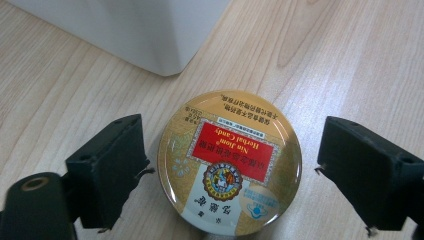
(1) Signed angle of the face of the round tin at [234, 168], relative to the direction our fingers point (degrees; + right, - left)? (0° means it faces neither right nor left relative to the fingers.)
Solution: 1
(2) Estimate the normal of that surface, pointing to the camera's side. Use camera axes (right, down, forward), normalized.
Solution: (0.02, -0.25, -0.97)
